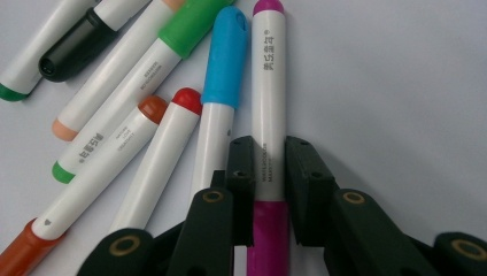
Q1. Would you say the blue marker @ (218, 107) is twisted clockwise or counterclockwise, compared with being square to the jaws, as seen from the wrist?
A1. CW.

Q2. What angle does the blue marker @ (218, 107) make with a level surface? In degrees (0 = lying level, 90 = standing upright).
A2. 1°.

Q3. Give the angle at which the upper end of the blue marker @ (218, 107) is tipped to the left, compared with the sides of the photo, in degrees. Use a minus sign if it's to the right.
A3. -10

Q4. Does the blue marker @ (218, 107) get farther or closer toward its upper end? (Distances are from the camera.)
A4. Farther.

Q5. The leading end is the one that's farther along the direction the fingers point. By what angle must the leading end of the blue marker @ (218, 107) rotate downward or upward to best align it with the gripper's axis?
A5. Turn it 68° down.

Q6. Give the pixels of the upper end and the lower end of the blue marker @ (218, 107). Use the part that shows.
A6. (235, 7) and (203, 200)

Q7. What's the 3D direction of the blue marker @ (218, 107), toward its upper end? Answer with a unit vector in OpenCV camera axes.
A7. [0.16, -0.98, 0.07]

